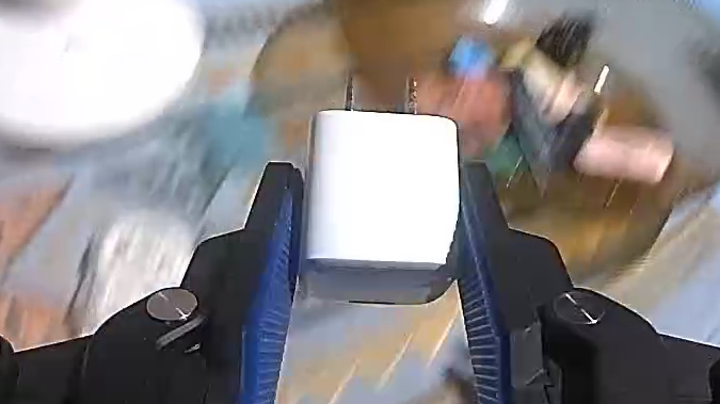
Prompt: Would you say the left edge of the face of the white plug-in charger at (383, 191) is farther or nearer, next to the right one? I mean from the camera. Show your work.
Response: Normal (right, down, forward): x=0.17, y=-0.36, z=-0.92
Result: nearer

